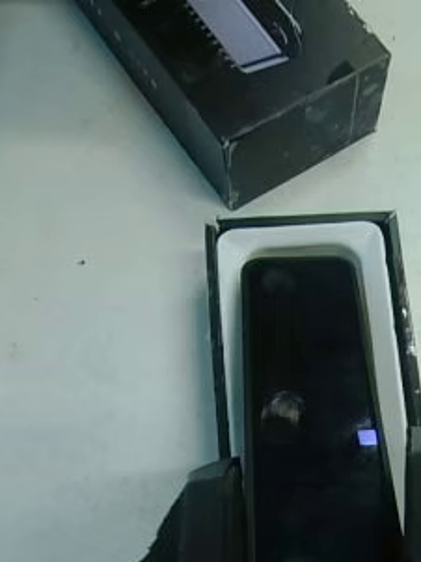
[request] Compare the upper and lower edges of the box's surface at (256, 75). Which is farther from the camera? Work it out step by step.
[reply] Normal (right, down, forward): x=-0.16, y=-0.49, z=-0.86
Result: Upper.
